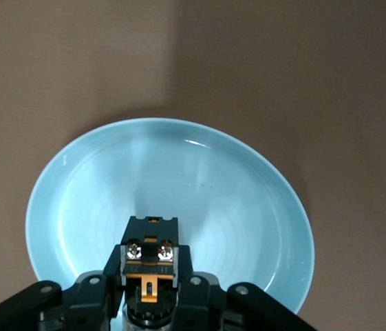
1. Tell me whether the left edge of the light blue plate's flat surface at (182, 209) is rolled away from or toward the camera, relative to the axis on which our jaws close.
away from the camera
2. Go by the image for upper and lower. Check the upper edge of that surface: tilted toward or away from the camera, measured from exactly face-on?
toward the camera
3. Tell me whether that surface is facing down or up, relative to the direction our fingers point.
down
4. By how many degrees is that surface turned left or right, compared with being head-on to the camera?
6 degrees left
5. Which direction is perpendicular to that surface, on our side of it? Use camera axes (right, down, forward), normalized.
x=-0.05, y=0.30, z=-0.95
